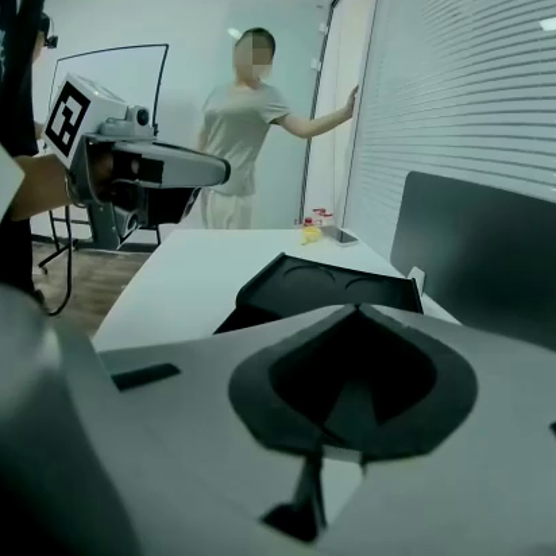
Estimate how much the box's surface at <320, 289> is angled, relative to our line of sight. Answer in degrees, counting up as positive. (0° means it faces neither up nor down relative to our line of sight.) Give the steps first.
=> Normal (right, down, forward): x=-0.02, y=-0.82, z=-0.58
Result: 52
